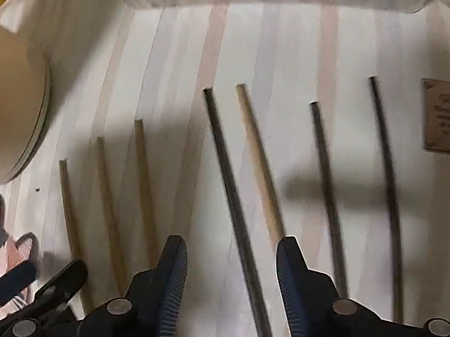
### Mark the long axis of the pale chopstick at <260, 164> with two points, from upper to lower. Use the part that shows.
<240, 83> and <280, 246>

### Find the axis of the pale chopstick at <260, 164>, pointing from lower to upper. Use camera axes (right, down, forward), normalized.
x=-0.21, y=-0.95, z=0.23

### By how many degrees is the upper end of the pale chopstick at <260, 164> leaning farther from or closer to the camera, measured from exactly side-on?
14° farther from the camera

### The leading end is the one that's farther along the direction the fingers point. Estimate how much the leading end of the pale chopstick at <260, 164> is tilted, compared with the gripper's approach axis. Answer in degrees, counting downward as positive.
-61

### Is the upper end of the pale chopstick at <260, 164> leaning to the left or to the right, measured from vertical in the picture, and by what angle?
14° to the left

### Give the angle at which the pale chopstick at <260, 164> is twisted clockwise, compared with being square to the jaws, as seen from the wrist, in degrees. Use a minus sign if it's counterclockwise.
-14

